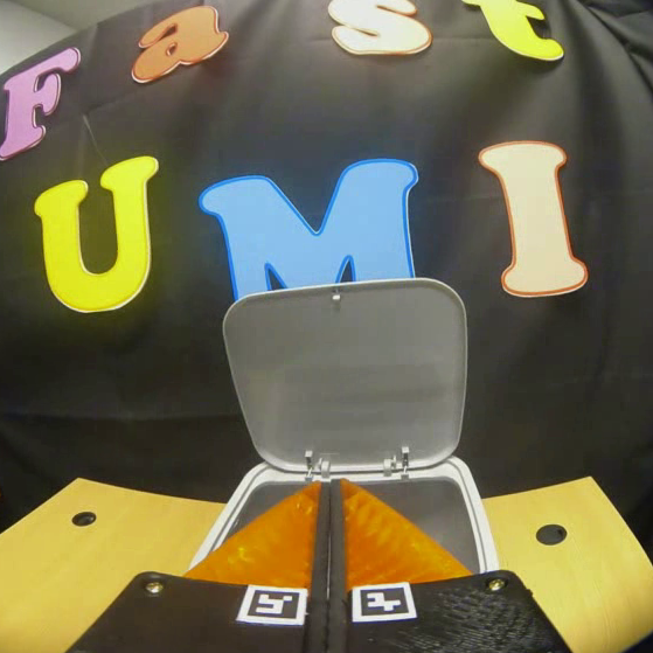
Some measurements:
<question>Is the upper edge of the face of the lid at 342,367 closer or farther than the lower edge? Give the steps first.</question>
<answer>Normal (right, down, forward): x=-0.09, y=0.33, z=-0.94
Result: Closer.</answer>
